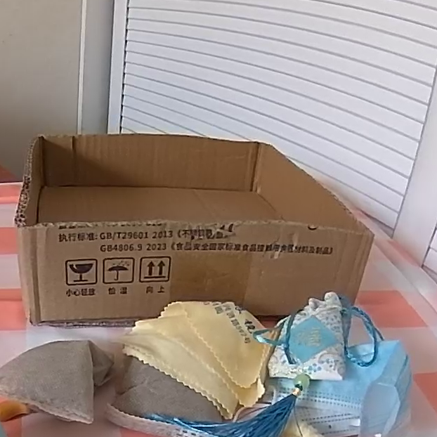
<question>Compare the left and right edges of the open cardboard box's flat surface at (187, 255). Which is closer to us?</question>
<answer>left</answer>
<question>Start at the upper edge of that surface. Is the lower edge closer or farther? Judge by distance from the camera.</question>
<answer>farther</answer>
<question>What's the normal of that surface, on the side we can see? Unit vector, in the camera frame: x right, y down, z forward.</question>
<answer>[0.28, 0.42, -0.87]</answer>
